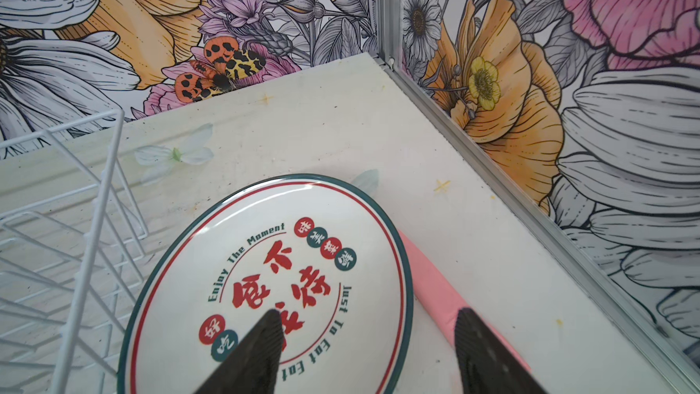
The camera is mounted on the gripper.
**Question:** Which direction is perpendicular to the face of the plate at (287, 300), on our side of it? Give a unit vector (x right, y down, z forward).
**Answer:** (-0.12, -0.57, -0.81)

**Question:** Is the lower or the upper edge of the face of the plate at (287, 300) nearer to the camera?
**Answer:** lower

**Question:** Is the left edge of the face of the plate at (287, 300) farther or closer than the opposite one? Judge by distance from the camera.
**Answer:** farther

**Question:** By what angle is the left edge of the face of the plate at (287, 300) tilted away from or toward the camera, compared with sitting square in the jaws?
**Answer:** 4° away

